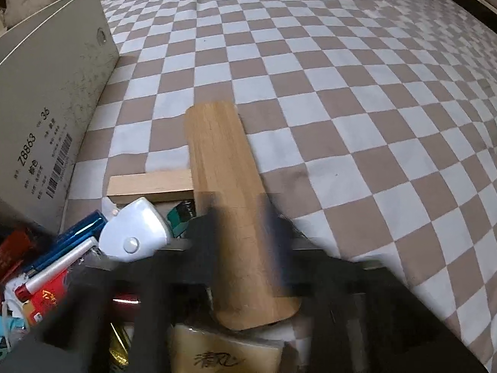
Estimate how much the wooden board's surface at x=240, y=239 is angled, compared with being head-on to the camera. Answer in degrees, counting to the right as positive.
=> -2
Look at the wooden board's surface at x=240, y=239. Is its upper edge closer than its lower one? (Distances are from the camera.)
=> no
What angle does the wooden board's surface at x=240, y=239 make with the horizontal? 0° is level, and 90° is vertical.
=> 8°
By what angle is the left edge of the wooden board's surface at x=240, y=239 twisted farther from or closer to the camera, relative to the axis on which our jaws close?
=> farther by 2°
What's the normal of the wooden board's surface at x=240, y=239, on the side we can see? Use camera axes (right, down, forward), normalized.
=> (0.00, -0.55, -0.83)
